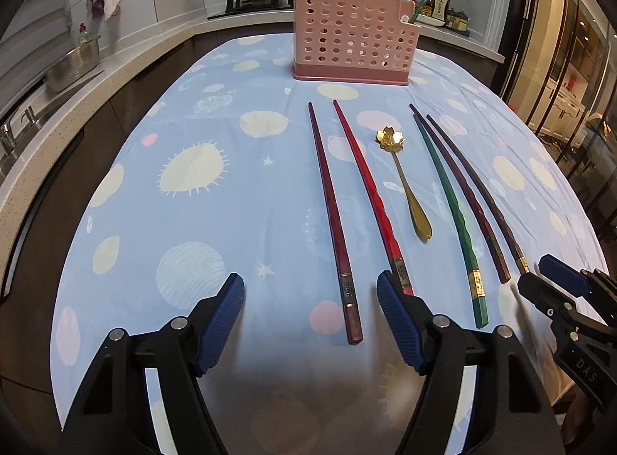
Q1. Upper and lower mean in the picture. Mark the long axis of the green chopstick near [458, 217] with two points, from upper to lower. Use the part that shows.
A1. [413, 114] and [482, 327]

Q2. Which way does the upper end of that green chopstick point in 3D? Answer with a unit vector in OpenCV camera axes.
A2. (0.09, -0.83, 0.56)

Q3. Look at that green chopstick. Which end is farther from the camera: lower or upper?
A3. the upper end

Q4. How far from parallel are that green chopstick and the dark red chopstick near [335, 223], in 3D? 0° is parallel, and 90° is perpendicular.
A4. 11°

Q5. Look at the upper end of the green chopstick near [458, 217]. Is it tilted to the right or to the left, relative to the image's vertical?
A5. to the left

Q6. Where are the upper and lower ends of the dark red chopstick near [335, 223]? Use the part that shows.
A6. [309, 102] and [356, 344]

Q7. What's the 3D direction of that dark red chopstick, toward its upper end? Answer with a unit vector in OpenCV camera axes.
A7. (-0.10, -0.84, 0.54)

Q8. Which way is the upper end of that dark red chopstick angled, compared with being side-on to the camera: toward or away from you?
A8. away from me

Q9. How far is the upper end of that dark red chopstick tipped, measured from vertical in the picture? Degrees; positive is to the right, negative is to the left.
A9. -11

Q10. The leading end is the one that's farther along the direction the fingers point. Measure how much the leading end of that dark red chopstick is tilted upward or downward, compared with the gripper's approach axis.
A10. upward by 38°

